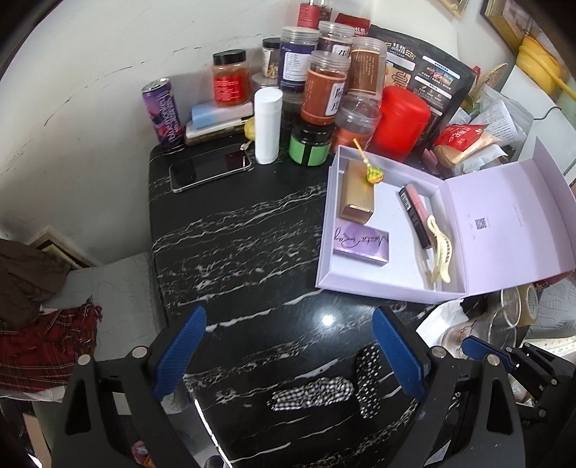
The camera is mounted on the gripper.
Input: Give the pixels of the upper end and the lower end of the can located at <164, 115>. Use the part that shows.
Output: <154, 80> and <176, 149>
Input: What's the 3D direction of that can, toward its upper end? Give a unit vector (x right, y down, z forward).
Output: x=0.07, y=-0.48, z=-0.87
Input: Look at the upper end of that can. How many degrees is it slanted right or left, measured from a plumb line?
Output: 0°
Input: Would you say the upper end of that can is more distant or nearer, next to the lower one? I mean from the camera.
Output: nearer
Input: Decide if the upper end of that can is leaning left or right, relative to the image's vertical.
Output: left
